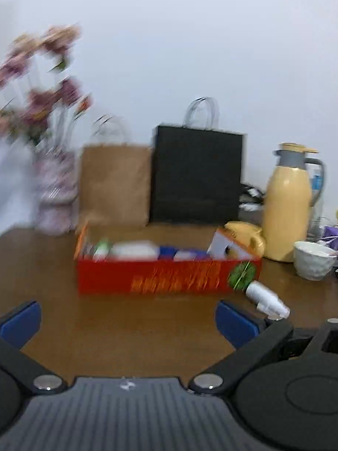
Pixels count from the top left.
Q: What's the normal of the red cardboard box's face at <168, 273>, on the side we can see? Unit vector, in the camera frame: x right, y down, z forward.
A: x=0.22, y=0.28, z=-0.93
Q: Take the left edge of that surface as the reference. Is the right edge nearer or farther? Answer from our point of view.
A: Farther.
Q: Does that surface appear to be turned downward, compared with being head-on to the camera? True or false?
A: True.
